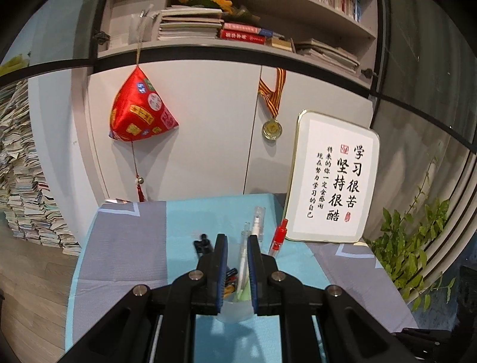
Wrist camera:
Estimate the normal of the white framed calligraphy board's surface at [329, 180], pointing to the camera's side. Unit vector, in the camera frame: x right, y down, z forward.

[-0.02, 0.11, -0.99]

